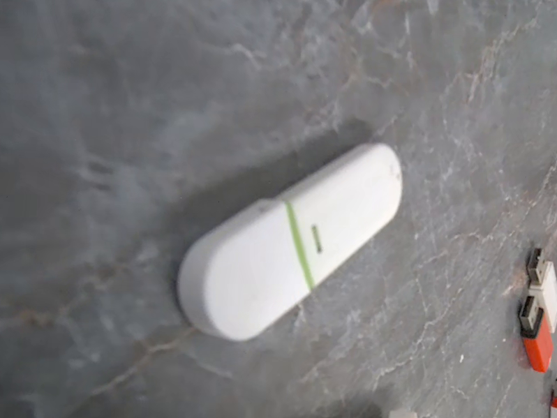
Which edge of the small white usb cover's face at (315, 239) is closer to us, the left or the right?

left

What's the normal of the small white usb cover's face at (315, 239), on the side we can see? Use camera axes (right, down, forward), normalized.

(0.71, 0.06, -0.70)

